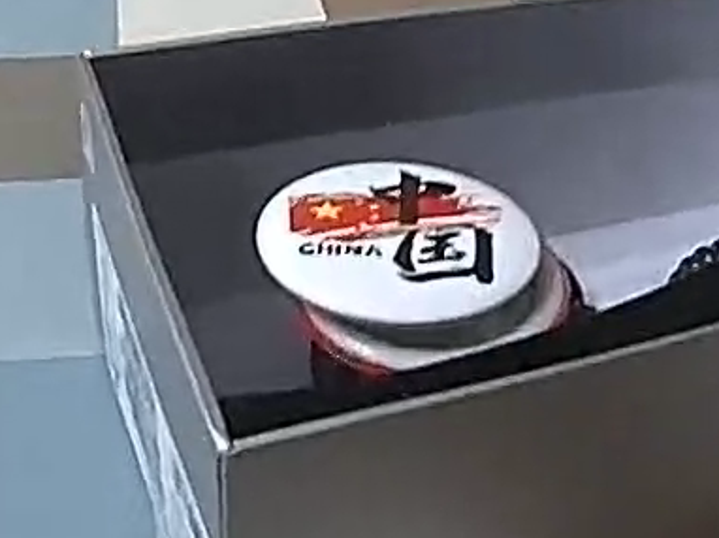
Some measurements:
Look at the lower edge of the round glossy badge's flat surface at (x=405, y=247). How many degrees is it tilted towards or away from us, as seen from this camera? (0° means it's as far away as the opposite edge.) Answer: Towards us by 52 degrees
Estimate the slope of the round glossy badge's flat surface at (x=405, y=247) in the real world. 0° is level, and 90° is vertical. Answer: 1 degree
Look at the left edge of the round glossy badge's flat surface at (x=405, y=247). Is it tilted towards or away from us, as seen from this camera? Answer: Towards us
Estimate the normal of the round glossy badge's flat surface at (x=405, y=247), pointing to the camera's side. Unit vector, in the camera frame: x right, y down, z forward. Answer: x=0.07, y=-0.77, z=-0.64
